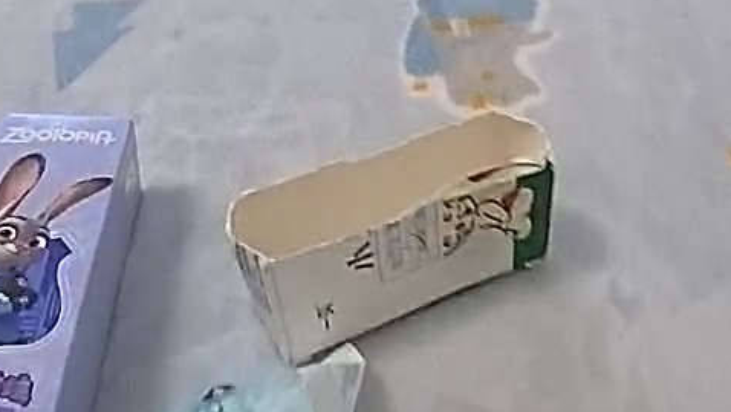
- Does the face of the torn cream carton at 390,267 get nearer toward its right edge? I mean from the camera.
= No
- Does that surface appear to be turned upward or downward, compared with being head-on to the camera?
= Down
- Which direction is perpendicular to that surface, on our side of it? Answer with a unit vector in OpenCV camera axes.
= [0.42, 0.54, -0.73]
